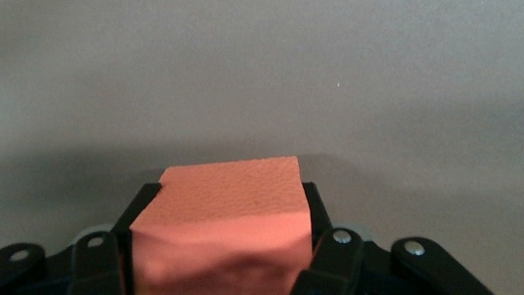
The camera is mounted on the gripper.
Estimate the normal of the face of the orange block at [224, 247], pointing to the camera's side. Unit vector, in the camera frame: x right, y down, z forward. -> [0.02, 0.24, -0.97]
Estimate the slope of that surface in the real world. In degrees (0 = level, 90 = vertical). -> 8 degrees
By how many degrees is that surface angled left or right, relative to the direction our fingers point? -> 0 degrees
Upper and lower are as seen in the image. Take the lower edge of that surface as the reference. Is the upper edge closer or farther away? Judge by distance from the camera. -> closer
